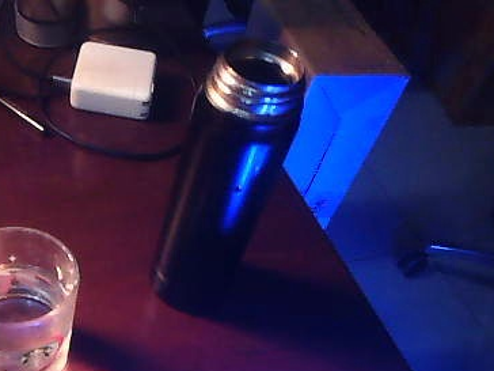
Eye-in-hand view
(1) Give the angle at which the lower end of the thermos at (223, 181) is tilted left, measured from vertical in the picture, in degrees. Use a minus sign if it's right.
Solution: 17
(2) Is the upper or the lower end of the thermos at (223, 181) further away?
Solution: Lower.
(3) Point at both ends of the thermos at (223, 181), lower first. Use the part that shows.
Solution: (184, 310) and (268, 35)
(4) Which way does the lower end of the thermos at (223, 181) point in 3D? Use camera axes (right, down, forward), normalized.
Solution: x=-0.24, y=0.75, z=0.62
